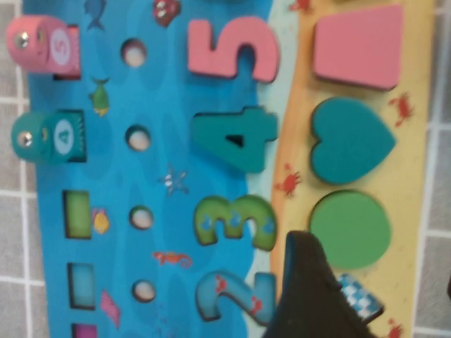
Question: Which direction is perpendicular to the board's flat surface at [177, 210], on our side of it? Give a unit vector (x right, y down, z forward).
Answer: x=-0.18, y=0.14, z=-0.97

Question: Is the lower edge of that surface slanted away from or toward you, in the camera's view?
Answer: away

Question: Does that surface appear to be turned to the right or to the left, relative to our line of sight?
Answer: left

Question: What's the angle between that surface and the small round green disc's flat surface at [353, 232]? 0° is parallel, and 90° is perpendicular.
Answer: 2°

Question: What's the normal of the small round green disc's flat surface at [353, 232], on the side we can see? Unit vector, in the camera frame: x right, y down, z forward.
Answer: x=-0.16, y=0.11, z=-0.98

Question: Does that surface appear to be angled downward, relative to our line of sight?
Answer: yep

